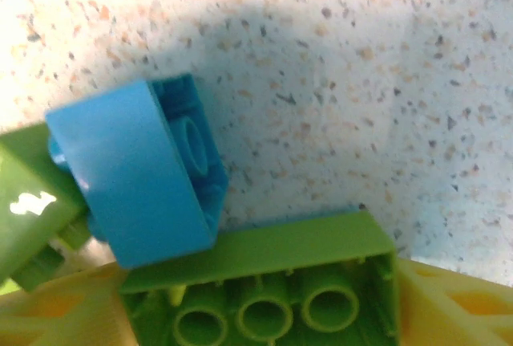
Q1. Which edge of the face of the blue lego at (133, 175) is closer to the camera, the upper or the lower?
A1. The upper edge

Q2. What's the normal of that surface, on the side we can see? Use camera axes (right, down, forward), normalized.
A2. (0.02, 0.33, -0.94)

